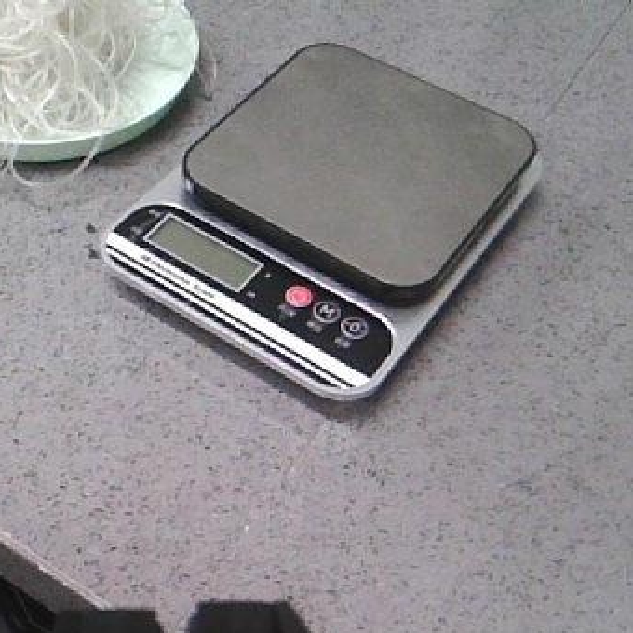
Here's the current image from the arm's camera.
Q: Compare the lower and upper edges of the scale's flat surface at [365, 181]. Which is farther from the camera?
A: upper
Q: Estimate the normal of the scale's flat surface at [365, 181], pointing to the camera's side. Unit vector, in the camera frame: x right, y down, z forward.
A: (0.18, -0.64, -0.74)
